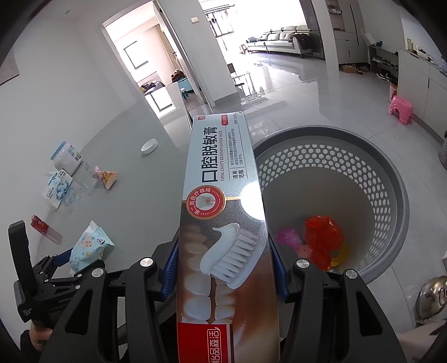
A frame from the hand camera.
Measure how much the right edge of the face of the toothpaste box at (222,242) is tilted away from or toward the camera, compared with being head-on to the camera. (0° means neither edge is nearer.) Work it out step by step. Normal (right, down, forward): x=-0.07, y=-0.59, z=-0.80
Result: 4 deg toward the camera
